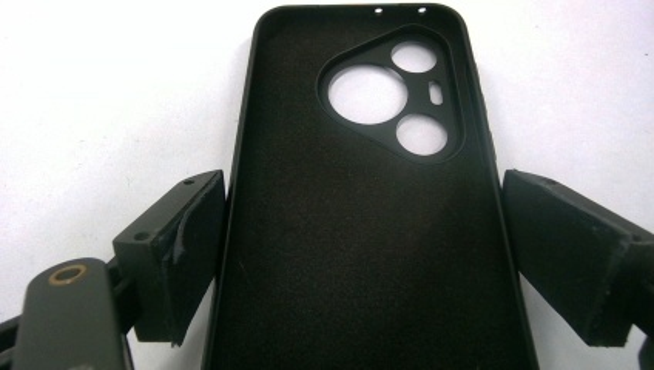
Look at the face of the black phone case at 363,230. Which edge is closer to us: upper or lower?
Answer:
lower
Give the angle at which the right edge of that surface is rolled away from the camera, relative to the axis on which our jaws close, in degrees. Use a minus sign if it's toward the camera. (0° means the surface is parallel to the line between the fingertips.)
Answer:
0
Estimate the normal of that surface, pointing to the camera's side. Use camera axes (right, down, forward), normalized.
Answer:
(-0.01, -0.45, -0.89)
